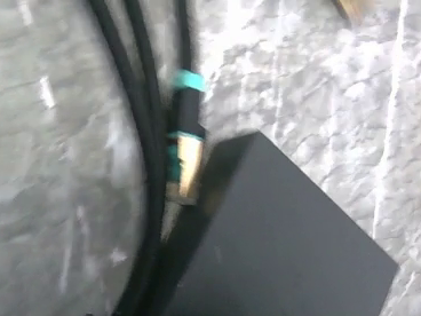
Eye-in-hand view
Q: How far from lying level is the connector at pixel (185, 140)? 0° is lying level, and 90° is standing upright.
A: 2°.
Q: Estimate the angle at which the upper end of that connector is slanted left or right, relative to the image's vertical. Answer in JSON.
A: {"direction": "right", "degrees": 2}
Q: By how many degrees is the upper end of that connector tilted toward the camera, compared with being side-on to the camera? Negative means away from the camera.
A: -15
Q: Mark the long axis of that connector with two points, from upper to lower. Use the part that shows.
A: (188, 71) and (183, 203)
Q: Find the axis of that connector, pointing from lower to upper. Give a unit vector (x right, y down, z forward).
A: x=0.03, y=-0.97, z=0.22
